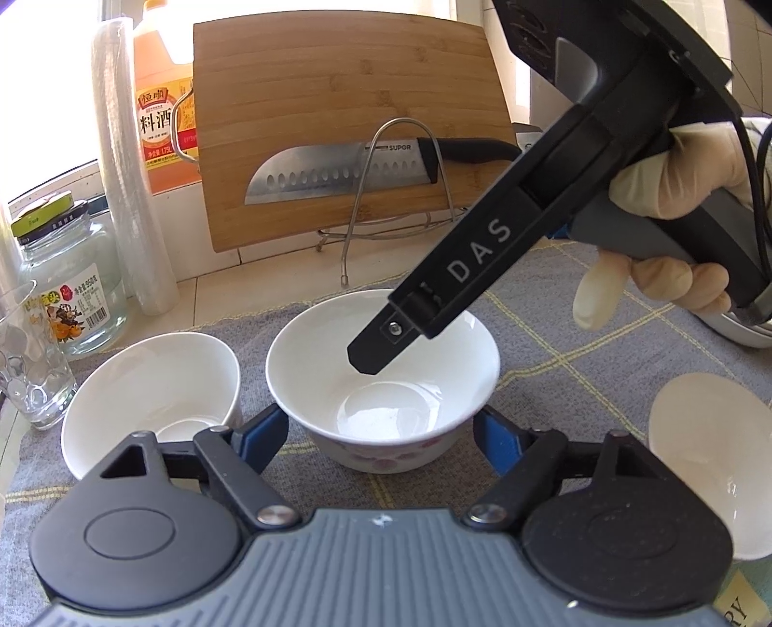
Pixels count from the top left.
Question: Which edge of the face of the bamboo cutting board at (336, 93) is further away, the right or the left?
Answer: Right

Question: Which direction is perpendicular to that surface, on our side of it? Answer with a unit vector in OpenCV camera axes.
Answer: [0.37, 0.12, -0.92]

